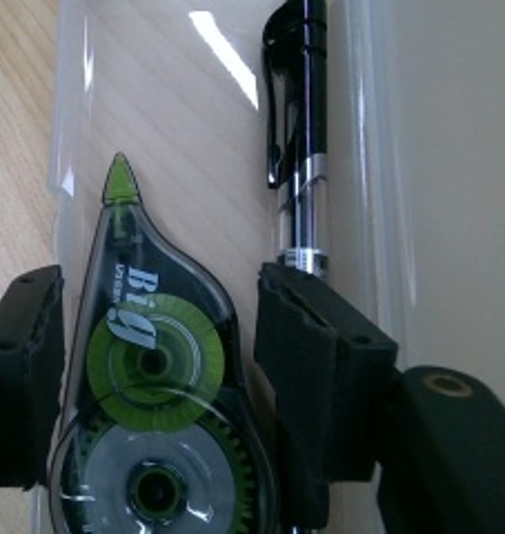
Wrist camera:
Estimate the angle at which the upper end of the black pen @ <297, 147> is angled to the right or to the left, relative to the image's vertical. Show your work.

Ends: upper <289, 0>; lower <304, 280>
Result: 3° left

